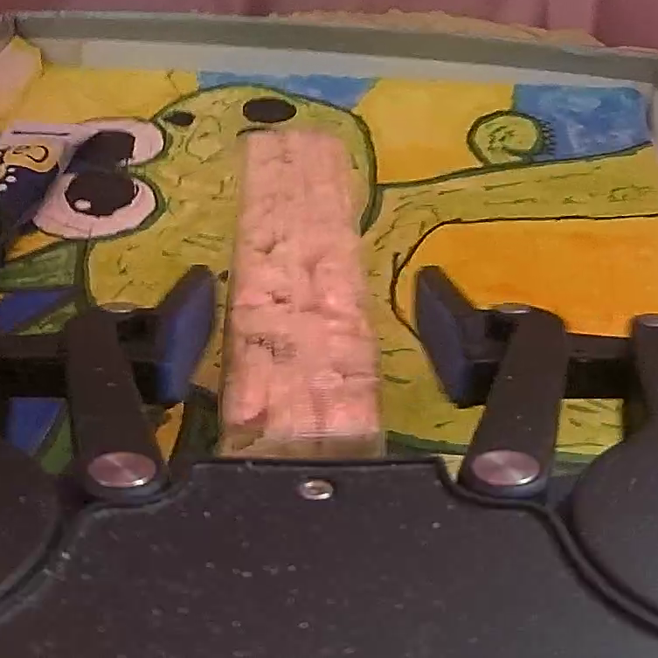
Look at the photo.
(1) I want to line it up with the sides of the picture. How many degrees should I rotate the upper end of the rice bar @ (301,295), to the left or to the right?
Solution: Turn it 4 degrees right
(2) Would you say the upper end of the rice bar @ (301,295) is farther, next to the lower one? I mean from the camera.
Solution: Yep
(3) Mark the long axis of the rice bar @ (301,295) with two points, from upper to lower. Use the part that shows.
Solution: (291,129) and (312,460)
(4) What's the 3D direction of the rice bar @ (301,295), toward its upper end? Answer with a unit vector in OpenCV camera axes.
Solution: [-0.08, -0.72, 0.69]
